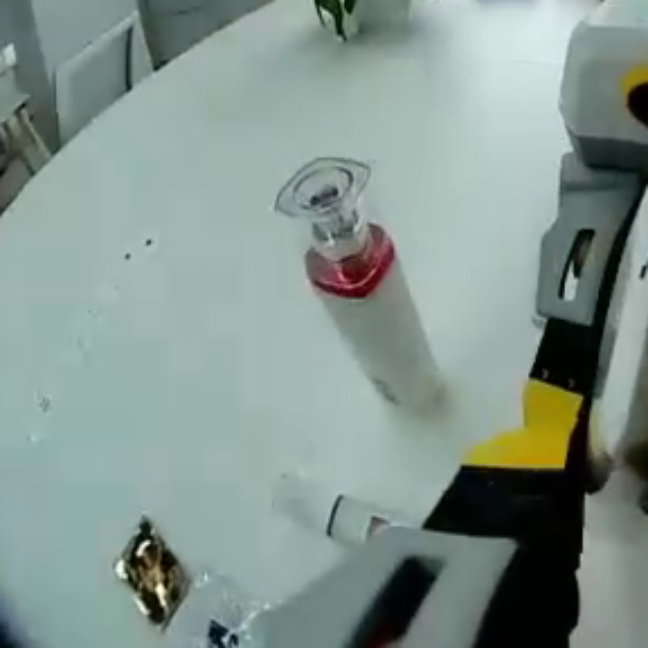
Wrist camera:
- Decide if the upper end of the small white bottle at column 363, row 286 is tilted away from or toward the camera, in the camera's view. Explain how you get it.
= Ends: upper column 314, row 160; lower column 426, row 407
Axis, lower to upper (right, down, forward): [-0.39, -0.66, -0.64]
Result: toward the camera
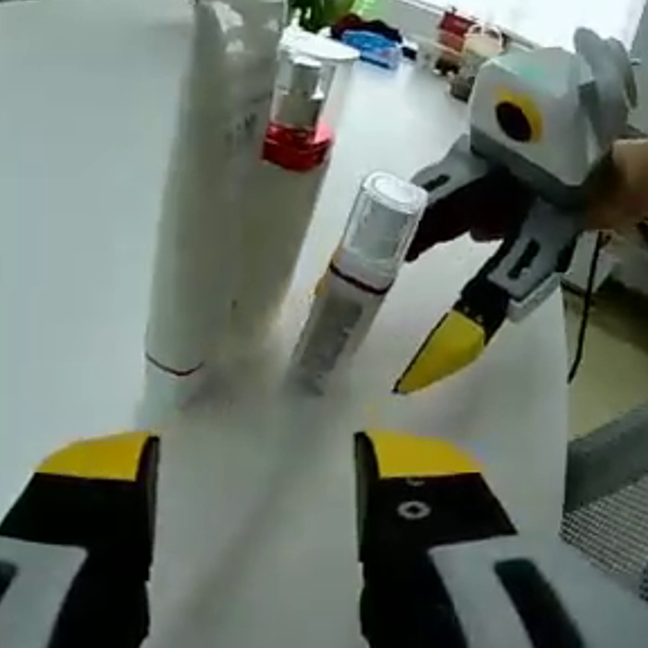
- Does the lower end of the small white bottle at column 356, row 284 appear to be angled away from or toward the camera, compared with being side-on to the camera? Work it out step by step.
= Ends: lower column 305, row 388; upper column 401, row 178
Axis, upper to lower (right, down, forward): [-0.32, 0.70, 0.64]
Result: away from the camera
